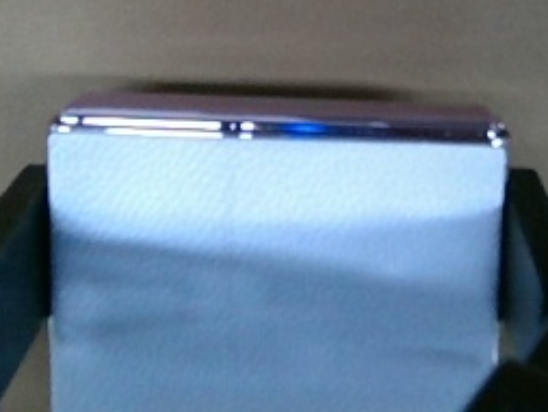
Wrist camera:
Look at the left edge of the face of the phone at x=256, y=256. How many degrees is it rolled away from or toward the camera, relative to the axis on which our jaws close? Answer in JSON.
{"direction": "away", "degrees": 1}
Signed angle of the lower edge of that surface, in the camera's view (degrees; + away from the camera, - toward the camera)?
27
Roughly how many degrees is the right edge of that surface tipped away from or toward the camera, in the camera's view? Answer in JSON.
{"direction": "toward", "degrees": 7}
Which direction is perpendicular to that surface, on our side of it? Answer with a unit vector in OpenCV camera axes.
(-0.09, 0.40, -0.91)
